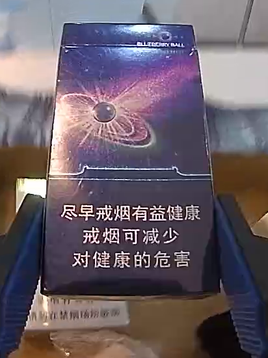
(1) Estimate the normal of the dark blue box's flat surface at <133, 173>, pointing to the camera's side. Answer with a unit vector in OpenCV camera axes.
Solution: [0.05, -0.38, -0.92]
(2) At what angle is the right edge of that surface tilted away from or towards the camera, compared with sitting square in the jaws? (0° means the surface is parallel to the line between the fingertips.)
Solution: Away by 2 degrees
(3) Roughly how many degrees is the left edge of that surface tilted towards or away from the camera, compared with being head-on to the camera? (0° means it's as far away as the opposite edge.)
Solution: Towards by 3 degrees
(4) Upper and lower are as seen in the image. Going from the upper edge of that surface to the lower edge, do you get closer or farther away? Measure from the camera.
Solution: Closer
